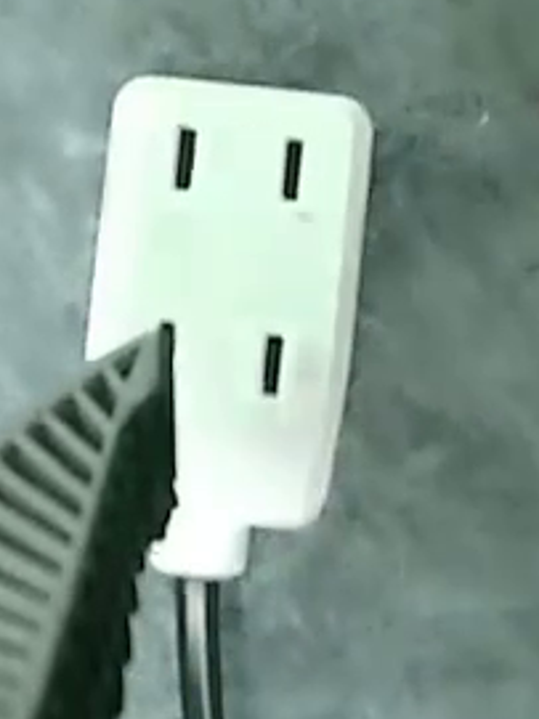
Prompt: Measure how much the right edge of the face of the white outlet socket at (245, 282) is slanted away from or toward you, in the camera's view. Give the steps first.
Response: Normal (right, down, forward): x=-0.06, y=0.17, z=-0.98
Result: 5° toward me.

